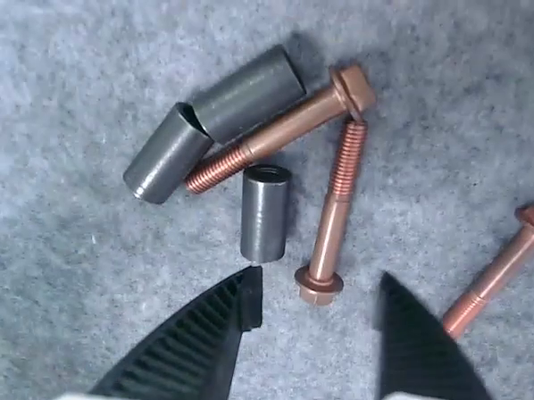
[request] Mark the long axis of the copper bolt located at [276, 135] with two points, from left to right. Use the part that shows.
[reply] [186, 186] and [368, 81]
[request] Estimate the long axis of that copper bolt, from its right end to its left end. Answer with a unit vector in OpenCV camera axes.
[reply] [-0.82, 0.42, 0.38]
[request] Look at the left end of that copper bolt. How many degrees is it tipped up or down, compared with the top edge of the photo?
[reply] 30 deg down
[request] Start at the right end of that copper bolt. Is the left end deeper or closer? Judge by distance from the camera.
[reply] Deeper
